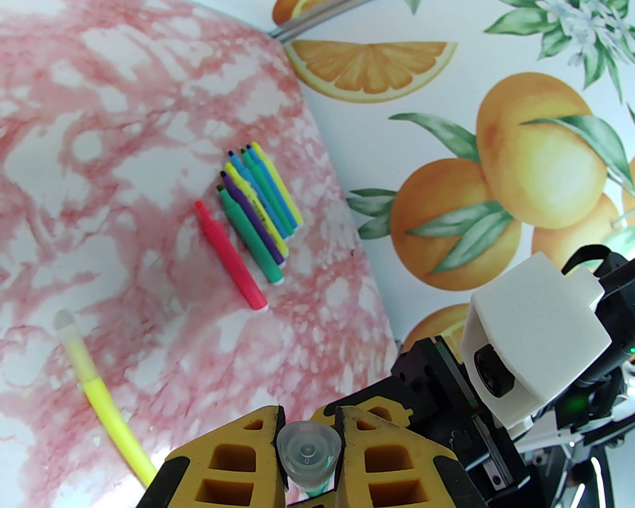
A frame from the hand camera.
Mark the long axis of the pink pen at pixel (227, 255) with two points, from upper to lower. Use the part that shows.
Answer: (195, 201) and (261, 309)
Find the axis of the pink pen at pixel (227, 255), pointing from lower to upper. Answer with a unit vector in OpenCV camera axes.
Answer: (-0.45, -0.84, -0.31)
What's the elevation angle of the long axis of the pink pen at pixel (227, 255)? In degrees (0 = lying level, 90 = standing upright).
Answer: 2 degrees
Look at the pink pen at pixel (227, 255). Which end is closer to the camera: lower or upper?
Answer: the upper end
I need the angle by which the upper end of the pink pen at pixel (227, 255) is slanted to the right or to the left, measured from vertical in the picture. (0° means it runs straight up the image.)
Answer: to the left by 31 degrees
